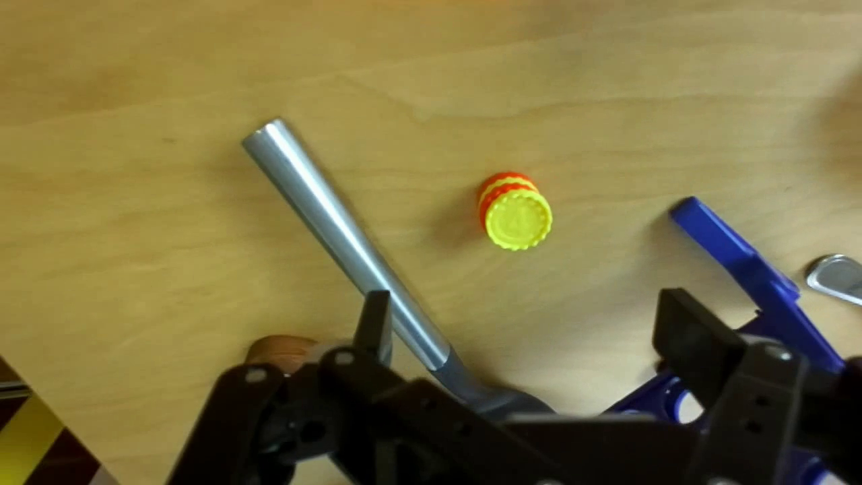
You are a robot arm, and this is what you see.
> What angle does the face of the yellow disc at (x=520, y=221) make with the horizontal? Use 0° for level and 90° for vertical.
5 deg
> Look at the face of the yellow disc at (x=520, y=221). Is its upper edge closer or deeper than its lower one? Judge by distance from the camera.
closer
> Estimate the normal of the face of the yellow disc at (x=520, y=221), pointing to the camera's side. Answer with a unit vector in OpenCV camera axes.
x=-0.05, y=0.51, z=-0.86
